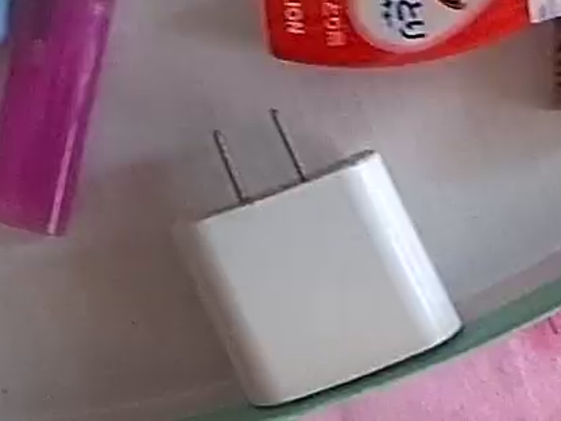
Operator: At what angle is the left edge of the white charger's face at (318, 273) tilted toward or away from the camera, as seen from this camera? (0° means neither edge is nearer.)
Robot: 3 degrees toward
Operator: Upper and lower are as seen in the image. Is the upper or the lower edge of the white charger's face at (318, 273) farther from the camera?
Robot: lower
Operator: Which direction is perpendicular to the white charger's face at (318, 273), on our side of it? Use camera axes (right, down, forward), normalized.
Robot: [0.01, 0.09, -1.00]
